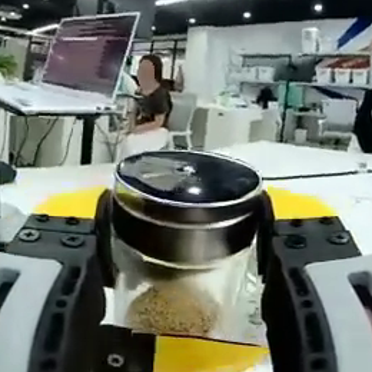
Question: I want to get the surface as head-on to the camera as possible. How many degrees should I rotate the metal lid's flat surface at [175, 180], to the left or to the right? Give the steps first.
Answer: Normal (right, down, forward): [0.06, -0.86, -0.51]
Result: turn it 5 degrees to the left

